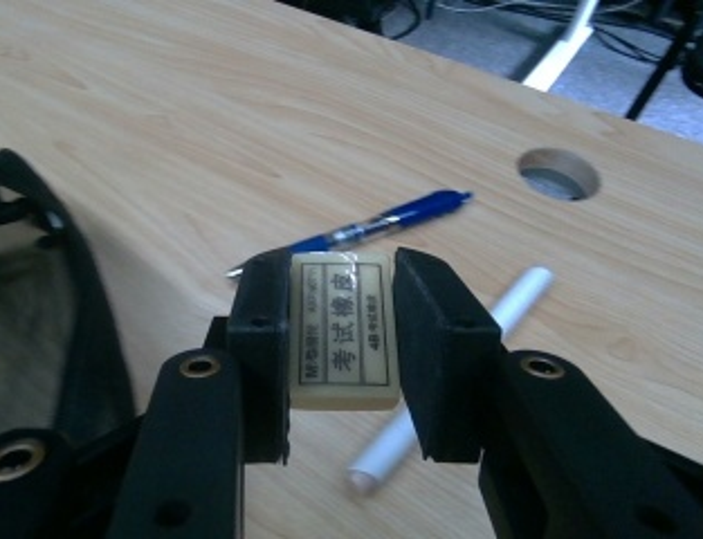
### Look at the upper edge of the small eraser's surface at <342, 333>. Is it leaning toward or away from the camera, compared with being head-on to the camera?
Away.

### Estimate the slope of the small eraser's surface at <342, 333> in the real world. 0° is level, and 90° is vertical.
6 degrees.

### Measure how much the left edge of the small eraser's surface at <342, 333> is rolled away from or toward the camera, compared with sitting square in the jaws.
0 degrees.

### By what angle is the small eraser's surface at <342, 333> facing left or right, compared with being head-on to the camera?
Right by 6 degrees.

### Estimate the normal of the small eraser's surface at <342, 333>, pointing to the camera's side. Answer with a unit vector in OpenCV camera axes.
x=0.11, y=-0.53, z=-0.84

